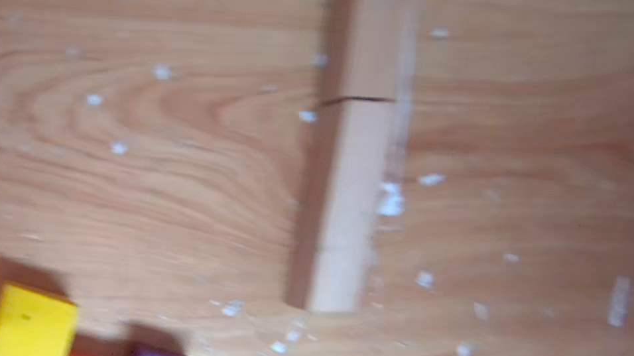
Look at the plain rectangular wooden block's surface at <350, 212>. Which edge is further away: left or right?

right

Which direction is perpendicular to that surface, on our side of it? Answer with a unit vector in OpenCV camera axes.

(0.62, 0.00, -0.78)

